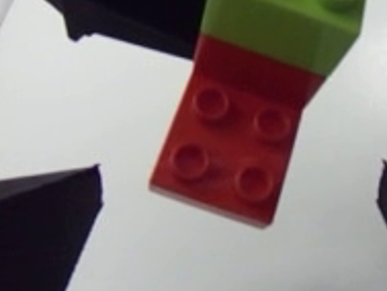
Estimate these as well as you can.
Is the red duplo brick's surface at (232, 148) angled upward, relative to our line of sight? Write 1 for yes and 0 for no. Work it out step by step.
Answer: Normal (right, down, forward): [0.00, -0.30, -0.95]
Result: 1
